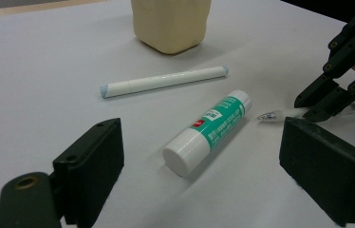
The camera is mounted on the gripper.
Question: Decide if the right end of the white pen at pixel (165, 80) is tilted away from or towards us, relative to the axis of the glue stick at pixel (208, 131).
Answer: towards

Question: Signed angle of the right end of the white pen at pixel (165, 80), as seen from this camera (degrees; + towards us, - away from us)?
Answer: -19

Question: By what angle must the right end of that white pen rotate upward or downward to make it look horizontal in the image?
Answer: turn it 10 deg down

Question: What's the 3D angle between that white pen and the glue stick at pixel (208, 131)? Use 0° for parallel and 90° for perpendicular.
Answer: 26 deg

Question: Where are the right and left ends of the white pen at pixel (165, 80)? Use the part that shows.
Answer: (228, 70) and (100, 91)

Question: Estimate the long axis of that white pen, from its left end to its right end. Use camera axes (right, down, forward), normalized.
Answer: [0.92, -0.22, 0.31]

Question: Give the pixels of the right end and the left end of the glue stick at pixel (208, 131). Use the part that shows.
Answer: (247, 95) and (169, 167)

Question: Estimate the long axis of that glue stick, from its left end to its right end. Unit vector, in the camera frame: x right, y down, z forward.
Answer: [0.68, -0.51, 0.54]

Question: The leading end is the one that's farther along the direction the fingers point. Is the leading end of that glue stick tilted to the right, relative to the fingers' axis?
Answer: yes

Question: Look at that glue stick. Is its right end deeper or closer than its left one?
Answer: deeper

